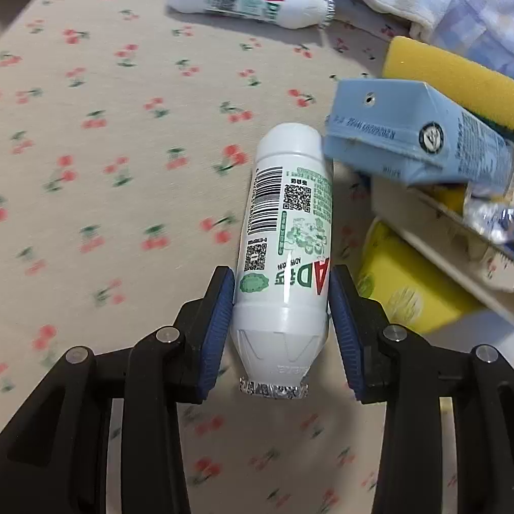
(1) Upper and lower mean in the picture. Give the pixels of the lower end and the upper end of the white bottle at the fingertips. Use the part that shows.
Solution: column 269, row 397 and column 298, row 123
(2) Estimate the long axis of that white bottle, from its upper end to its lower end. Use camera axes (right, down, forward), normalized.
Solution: (-0.13, 0.96, -0.26)
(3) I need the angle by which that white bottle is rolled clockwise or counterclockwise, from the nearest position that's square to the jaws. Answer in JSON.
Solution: {"direction": "CW", "degrees": 8}
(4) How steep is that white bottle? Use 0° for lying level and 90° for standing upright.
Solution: 4 degrees
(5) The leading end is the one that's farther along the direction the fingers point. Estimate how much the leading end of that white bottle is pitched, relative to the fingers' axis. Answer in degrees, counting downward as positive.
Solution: -48
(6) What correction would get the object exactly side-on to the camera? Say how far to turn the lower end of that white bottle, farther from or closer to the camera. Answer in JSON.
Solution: {"turn": "farther", "degrees": 18}
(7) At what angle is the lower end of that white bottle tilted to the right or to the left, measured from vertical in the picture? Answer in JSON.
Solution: {"direction": "left", "degrees": 6}
